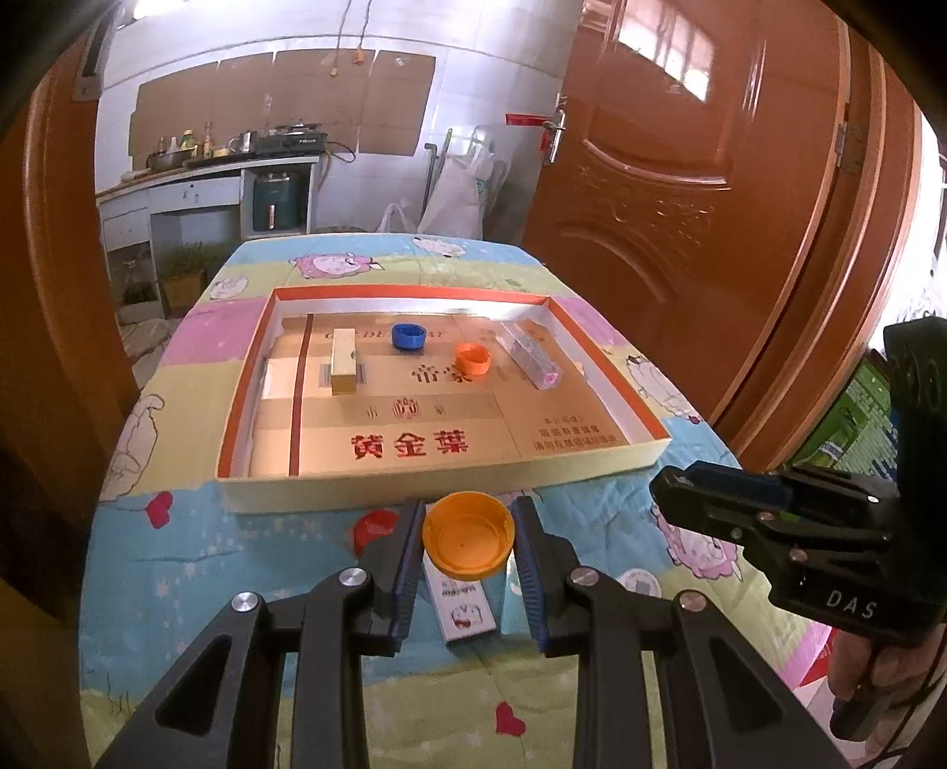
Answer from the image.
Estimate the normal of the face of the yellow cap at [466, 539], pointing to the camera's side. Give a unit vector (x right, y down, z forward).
x=0.01, y=-0.62, z=-0.79
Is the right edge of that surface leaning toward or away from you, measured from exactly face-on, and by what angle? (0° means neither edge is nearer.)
0 degrees.
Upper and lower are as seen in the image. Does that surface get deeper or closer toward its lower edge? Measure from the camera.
Closer.
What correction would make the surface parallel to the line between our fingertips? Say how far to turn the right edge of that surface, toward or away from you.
0 degrees.
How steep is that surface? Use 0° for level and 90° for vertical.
18 degrees.
